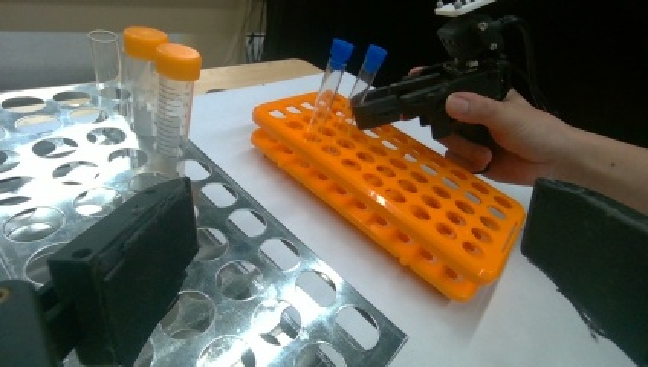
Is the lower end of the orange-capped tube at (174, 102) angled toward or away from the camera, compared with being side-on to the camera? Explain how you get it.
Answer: Ends: lower (170, 157); upper (178, 44)
Axis, upper to lower (right, down, forward): (-0.34, 0.73, 0.60)
Result: away
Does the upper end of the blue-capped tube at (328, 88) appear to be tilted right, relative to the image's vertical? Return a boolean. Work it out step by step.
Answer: Ends: upper (345, 41); lower (313, 132)
Result: true
